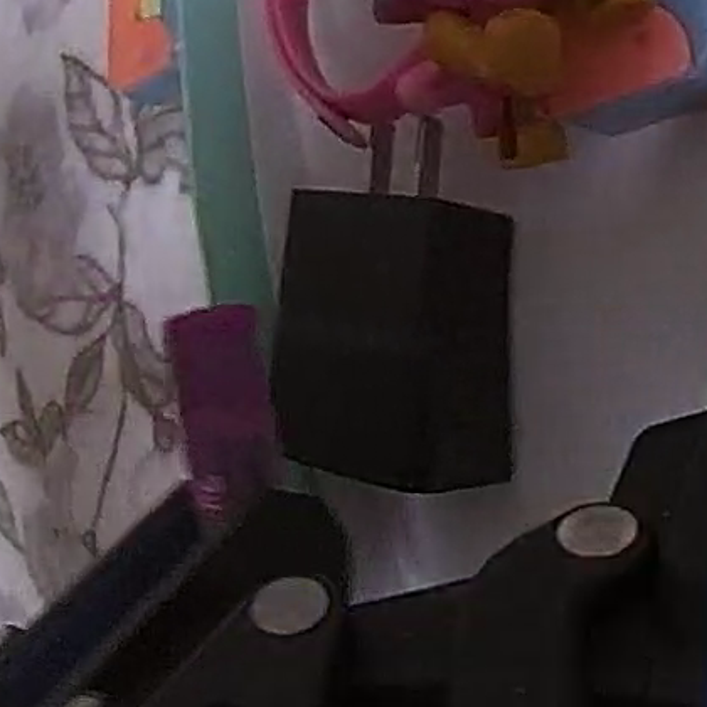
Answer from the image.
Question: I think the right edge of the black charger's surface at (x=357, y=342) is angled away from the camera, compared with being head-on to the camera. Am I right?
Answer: No.

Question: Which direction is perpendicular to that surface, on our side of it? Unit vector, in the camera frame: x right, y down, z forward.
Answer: (-0.68, -0.03, -0.73)

